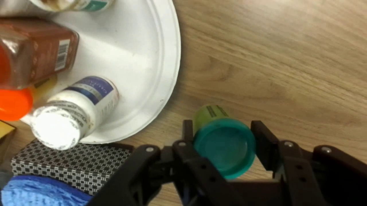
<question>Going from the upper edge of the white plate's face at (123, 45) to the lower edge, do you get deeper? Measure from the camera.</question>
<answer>yes</answer>
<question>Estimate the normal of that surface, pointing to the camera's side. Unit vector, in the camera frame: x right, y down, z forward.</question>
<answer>(-0.06, 0.38, -0.92)</answer>
